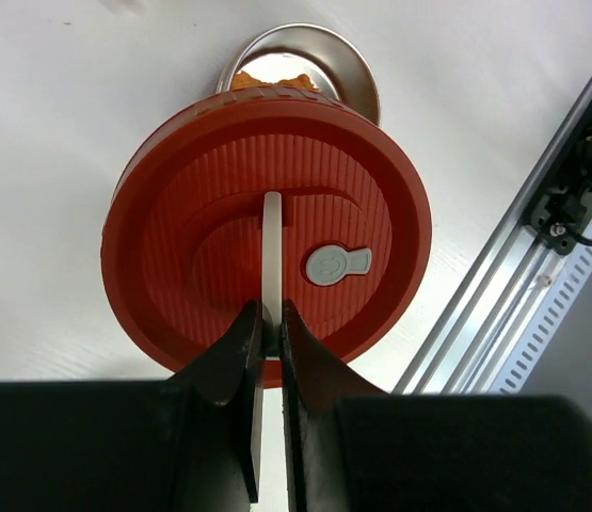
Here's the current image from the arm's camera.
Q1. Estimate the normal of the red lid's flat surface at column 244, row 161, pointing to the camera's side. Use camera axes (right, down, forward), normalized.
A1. (0.26, 0.47, -0.84)

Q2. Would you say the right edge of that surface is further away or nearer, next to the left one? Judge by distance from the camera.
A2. Further away

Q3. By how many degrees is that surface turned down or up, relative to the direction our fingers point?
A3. Up by 21°

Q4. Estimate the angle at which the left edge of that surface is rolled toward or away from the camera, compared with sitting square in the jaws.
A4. Toward by 12°

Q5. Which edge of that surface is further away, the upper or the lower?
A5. Lower

